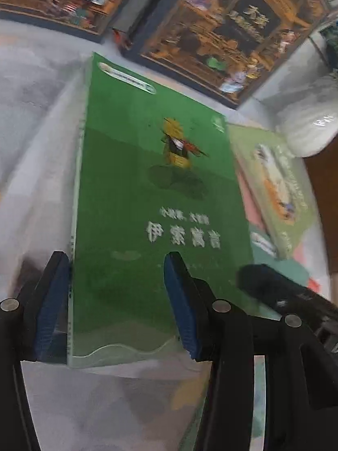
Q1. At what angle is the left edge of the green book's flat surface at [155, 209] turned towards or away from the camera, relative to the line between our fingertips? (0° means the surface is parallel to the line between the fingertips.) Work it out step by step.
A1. Normal (right, down, forward): (0.63, -0.24, -0.74)
Line between the fingertips: (0.97, -0.01, 0.22)
Result: 26 degrees towards.

